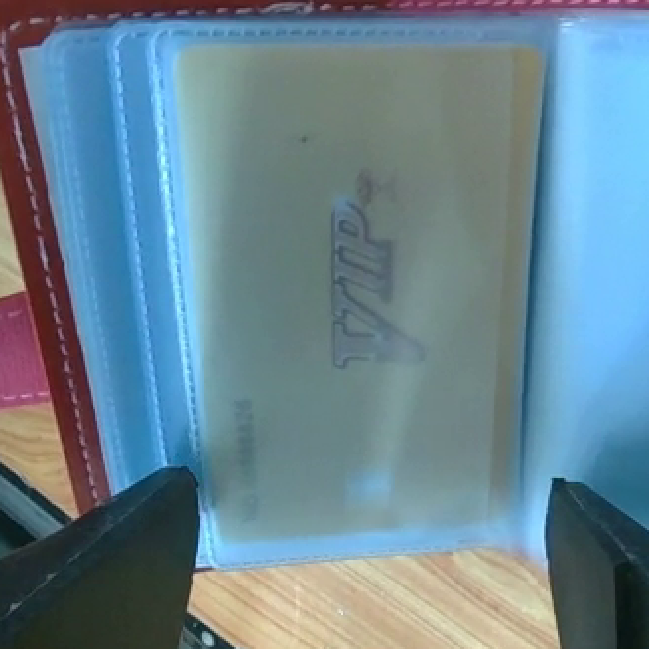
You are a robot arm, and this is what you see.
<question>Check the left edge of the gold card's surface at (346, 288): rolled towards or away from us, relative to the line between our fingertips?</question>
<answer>Towards us.</answer>
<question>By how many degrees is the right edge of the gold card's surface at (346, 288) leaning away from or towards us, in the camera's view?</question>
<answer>7 degrees away from us.</answer>
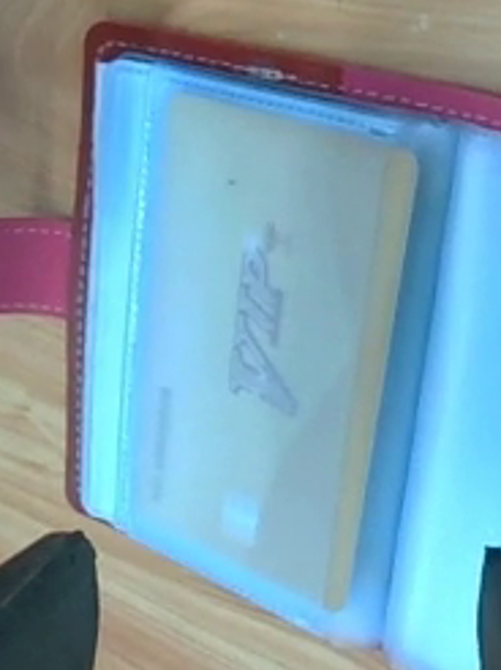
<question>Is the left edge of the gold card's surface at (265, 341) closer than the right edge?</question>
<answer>No.</answer>
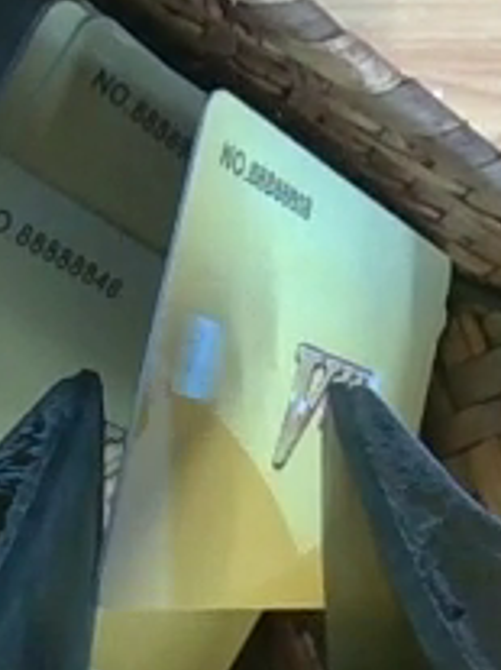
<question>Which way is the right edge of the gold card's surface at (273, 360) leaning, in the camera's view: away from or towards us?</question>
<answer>Away from us.</answer>
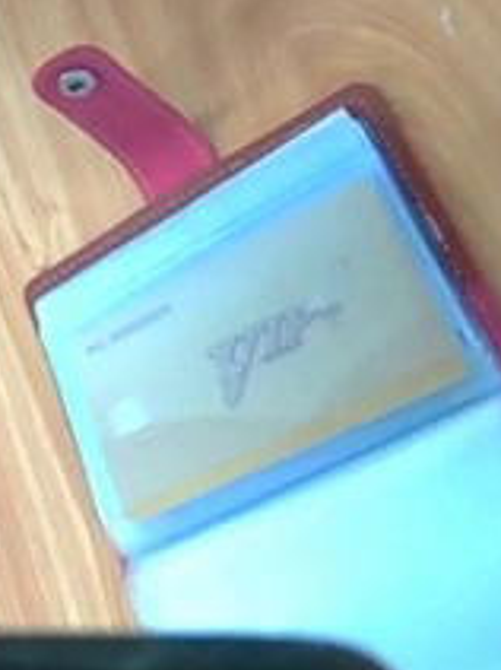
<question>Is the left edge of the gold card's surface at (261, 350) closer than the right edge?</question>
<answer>No.</answer>
